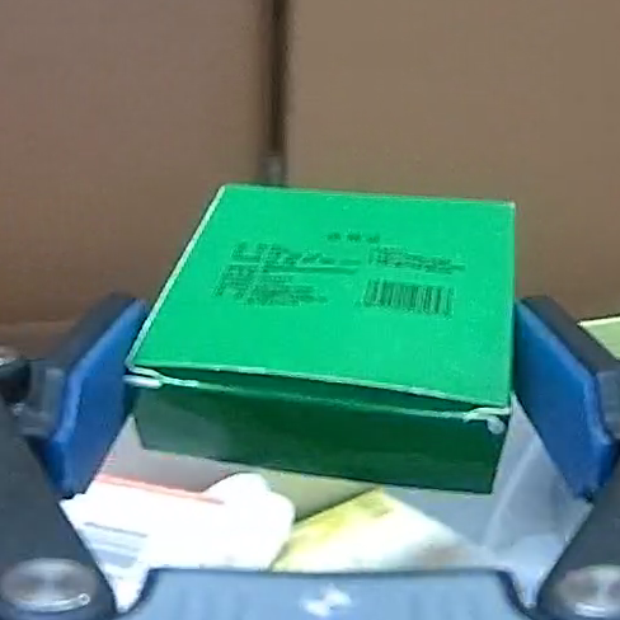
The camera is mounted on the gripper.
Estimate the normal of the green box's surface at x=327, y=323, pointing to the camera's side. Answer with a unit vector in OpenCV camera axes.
[-0.01, -0.82, -0.57]

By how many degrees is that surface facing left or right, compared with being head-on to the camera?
0°

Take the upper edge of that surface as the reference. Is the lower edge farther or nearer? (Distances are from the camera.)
nearer

